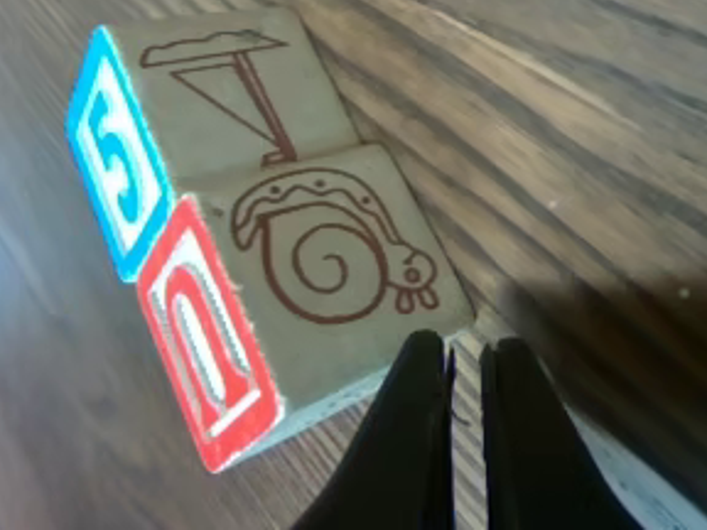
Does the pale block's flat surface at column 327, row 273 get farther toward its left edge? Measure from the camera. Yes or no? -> No.
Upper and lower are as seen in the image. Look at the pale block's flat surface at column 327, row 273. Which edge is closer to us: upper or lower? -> Lower.
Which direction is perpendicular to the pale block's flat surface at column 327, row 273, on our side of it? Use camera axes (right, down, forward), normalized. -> (0.26, -0.39, -0.88)
